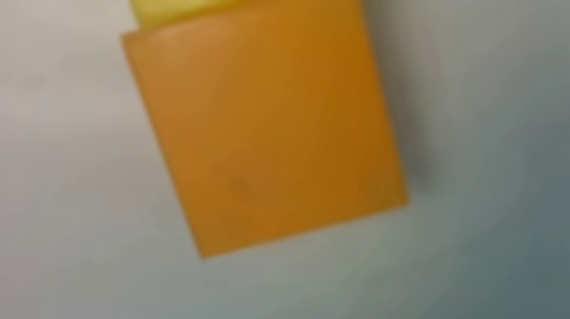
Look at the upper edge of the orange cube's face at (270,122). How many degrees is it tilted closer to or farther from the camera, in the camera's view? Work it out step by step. Normal (right, down, forward): [0.03, 0.17, -0.99]
Result: 8° closer to the camera.
